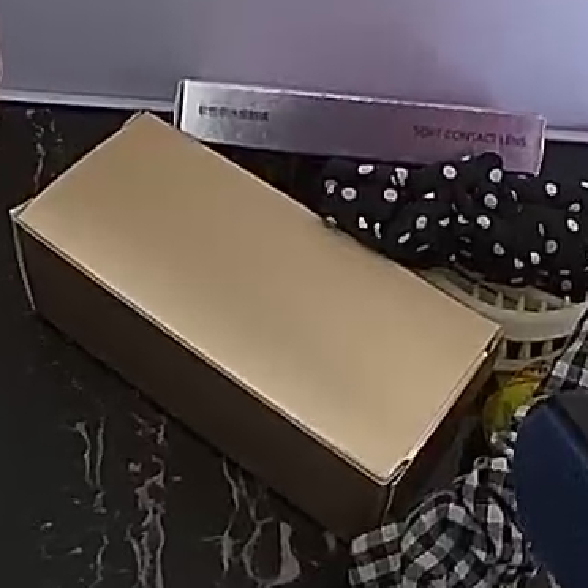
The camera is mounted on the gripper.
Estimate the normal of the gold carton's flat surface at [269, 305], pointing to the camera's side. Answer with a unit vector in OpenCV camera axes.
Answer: x=0.09, y=-0.57, z=-0.82
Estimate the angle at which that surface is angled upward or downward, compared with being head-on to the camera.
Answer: Up by 34°
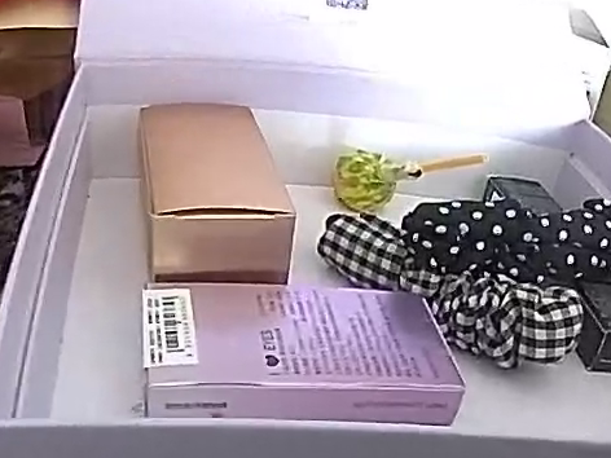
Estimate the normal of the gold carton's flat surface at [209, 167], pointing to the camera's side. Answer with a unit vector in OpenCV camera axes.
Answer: x=0.14, y=-0.87, z=-0.47
